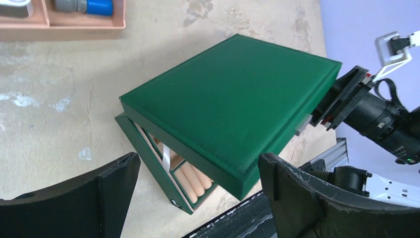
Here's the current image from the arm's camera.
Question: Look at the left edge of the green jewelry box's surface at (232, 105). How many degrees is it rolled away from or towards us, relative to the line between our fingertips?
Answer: Away by 3 degrees

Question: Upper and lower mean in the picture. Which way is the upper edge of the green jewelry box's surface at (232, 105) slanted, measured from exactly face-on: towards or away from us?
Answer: Away

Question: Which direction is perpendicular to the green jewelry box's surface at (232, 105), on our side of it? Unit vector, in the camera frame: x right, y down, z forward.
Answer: (-0.05, -0.72, -0.70)

